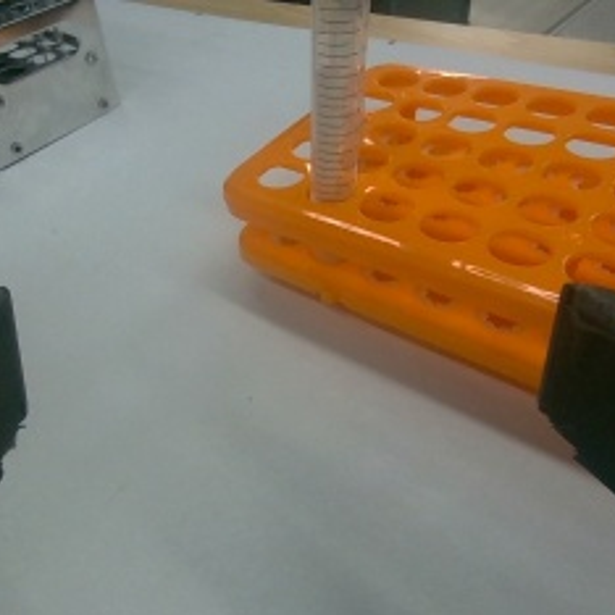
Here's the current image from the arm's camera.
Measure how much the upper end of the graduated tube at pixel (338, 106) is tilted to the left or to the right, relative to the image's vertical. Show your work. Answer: Ends: upper (344, 0); lower (332, 201)
Result: 3° to the right.
